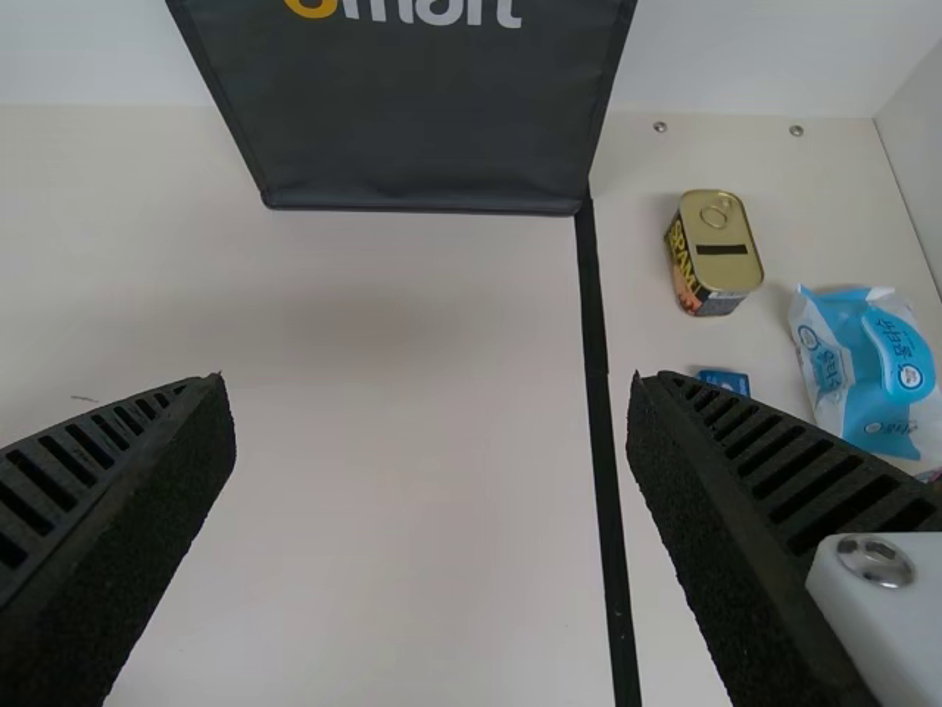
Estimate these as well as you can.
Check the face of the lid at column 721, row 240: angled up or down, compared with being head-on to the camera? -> up
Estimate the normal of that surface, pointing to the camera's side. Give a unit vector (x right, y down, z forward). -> x=0.01, y=-0.44, z=-0.90
